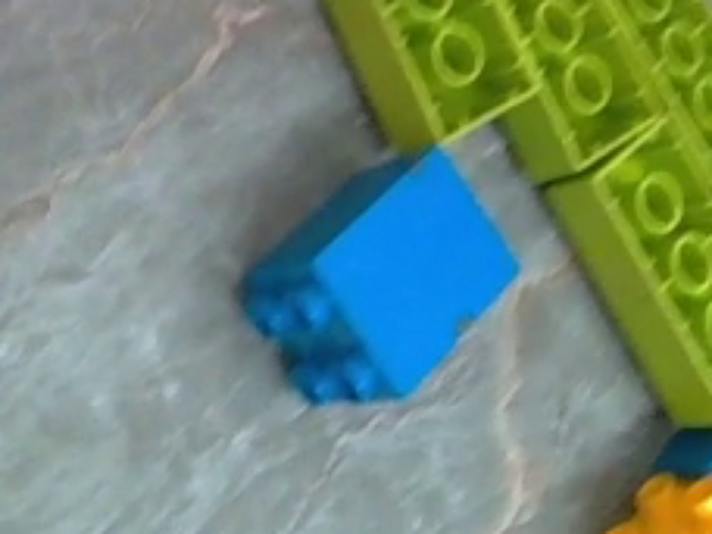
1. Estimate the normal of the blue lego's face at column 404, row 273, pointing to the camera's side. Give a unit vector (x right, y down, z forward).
(0.50, -0.10, -0.86)
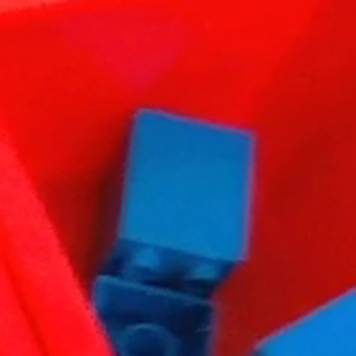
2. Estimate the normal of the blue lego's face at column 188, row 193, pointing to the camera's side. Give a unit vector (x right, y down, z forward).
(0.34, -0.51, -0.79)
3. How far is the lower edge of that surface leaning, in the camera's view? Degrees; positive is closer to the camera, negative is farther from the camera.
32
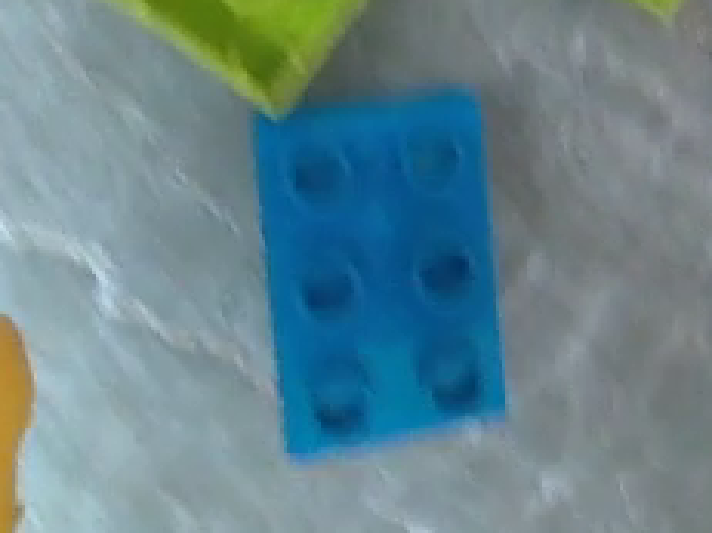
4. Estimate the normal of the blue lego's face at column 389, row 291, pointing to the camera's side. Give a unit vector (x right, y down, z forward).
(0.10, 0.20, -0.98)
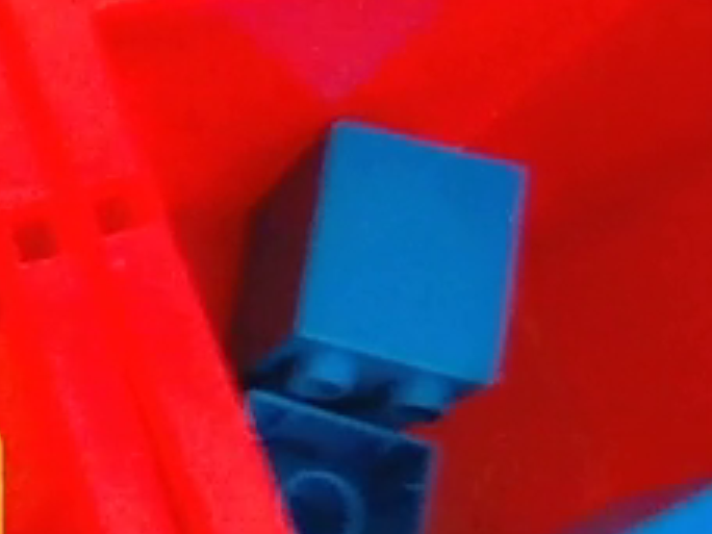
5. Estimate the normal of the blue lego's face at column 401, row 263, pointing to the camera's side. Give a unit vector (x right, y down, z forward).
(0.45, -0.37, -0.81)
